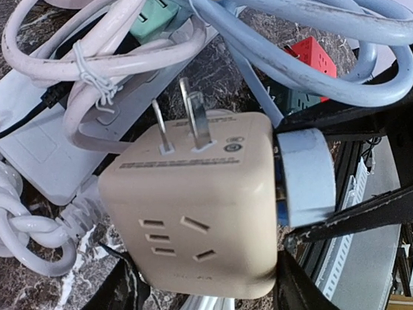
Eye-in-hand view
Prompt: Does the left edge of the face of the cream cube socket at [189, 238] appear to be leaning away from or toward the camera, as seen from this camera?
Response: away

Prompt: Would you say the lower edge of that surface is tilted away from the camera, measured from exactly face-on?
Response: yes

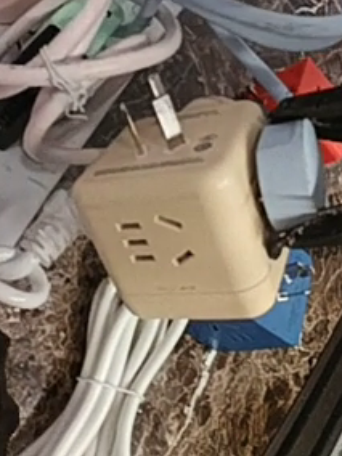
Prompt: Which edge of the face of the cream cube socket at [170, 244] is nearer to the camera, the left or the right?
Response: the right edge

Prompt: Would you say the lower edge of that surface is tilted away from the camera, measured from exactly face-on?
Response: yes

